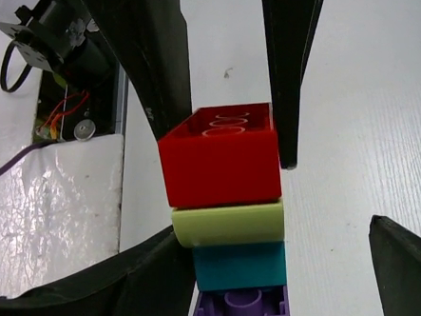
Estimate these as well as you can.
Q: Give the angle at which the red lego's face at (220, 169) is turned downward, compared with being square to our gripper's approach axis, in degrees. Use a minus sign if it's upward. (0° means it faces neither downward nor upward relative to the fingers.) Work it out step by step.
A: Normal (right, down, forward): [-0.16, 0.26, -0.95]
Fingers: [0.14, -0.73, 0.67]
Result: -32
